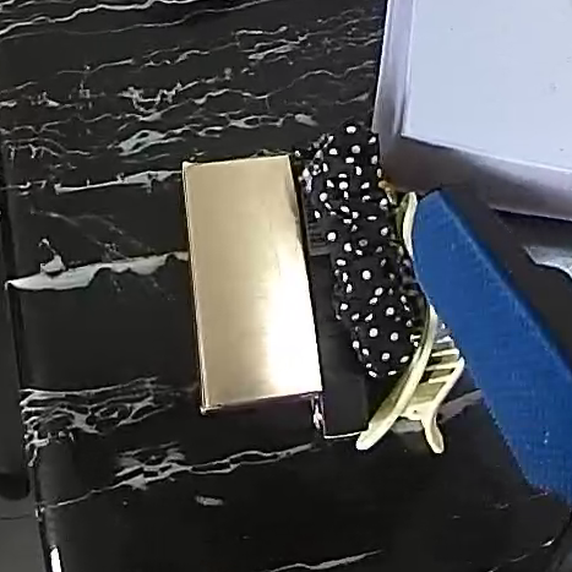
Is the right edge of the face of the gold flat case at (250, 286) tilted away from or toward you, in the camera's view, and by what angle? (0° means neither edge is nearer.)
Away from me by 4 deg
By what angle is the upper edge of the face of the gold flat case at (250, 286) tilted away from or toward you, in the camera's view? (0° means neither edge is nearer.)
Away from me by 11 deg
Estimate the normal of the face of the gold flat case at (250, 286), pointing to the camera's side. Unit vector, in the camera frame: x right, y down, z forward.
[0.12, -0.18, -0.98]
